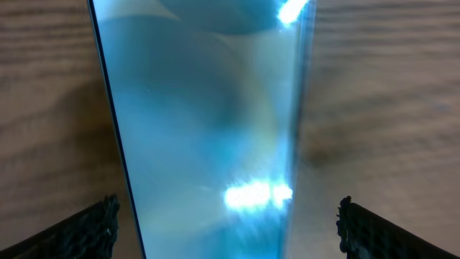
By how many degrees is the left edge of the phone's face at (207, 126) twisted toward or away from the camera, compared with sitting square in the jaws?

1° toward the camera.

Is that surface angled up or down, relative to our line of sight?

Down.

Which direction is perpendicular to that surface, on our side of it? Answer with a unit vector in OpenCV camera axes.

(0.01, 0.34, -0.94)

